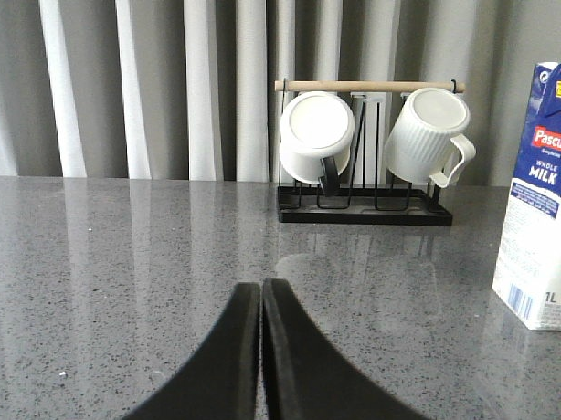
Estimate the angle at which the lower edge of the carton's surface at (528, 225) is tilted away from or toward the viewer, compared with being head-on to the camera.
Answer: Toward by 6 degrees.
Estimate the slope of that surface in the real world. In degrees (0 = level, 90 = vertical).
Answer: 86 degrees.
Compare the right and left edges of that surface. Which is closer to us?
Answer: Right.
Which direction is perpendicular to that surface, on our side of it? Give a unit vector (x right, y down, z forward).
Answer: (-0.99, -0.07, -0.09)
